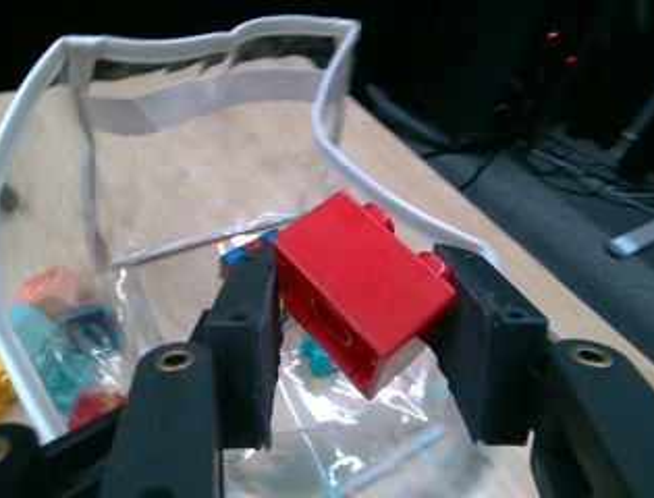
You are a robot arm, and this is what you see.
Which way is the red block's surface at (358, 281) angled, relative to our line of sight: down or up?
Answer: Up
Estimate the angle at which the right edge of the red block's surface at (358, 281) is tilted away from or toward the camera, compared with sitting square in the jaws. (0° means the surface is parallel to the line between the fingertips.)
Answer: Away by 2°
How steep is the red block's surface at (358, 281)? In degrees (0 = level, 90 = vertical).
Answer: 13°
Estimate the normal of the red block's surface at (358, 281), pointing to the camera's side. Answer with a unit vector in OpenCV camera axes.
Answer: [0.06, -0.51, -0.86]
